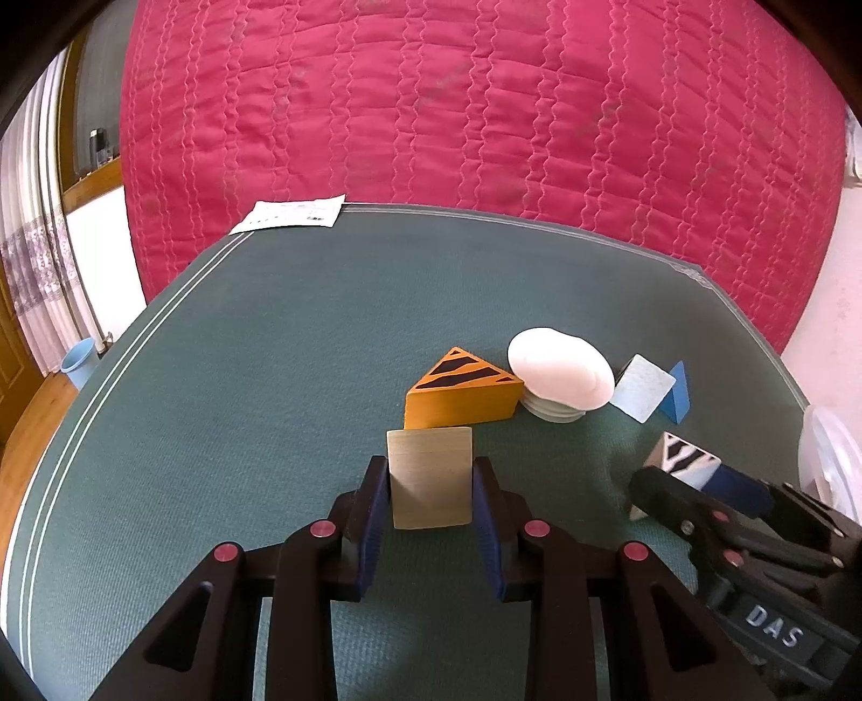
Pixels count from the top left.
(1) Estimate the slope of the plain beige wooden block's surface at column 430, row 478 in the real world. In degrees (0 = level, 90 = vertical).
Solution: 49 degrees.
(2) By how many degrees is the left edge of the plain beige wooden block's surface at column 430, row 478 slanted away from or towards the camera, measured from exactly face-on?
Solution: Towards by 3 degrees.
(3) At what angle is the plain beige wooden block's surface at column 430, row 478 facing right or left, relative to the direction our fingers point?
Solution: Right by 2 degrees.
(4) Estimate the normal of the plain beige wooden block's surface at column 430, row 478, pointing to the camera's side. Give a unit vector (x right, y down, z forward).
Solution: (0.04, -0.01, -1.00)
